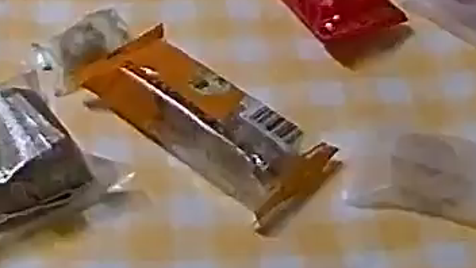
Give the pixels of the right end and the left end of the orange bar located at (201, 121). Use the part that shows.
(315, 200) and (90, 38)
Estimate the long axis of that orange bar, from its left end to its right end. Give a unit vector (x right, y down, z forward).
x=0.76, y=0.55, z=-0.35
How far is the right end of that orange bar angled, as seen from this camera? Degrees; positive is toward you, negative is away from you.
24
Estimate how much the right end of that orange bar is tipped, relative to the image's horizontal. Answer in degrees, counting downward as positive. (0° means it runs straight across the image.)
36
